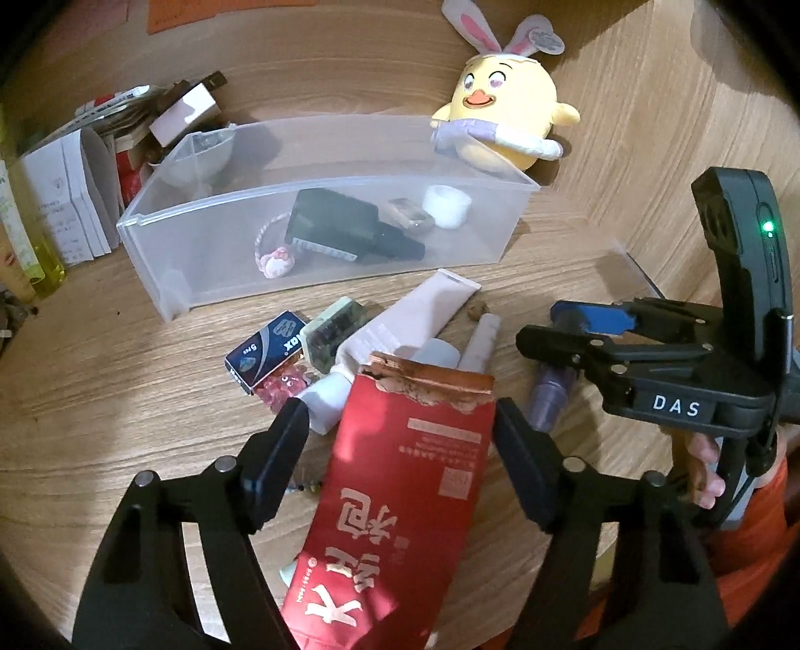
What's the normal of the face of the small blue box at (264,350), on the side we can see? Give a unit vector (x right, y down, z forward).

(0.11, -0.62, -0.77)

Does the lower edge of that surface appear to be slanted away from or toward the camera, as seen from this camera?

Toward

